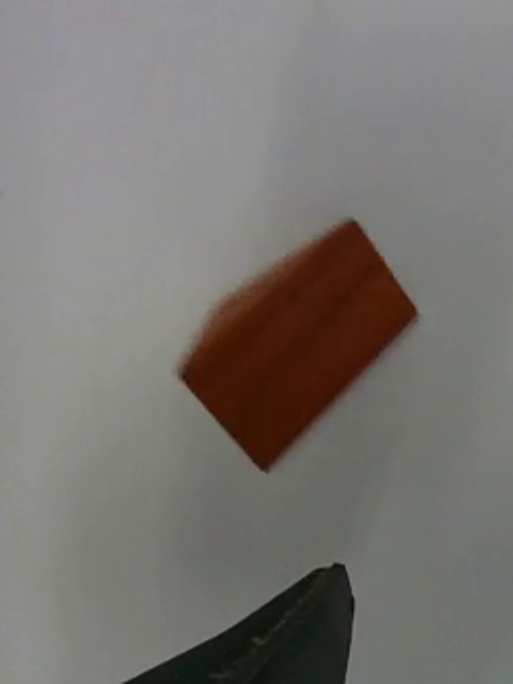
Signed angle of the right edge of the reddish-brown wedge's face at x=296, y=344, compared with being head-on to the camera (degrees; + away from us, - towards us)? 27
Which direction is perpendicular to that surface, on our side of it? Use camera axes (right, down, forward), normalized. [0.40, -0.16, -0.90]
